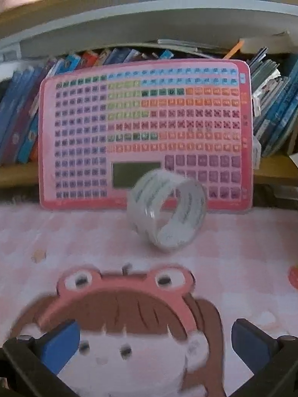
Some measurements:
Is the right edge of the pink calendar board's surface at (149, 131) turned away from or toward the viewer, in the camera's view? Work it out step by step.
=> Normal (right, down, forward): x=-0.20, y=0.07, z=-0.98
Result: Toward
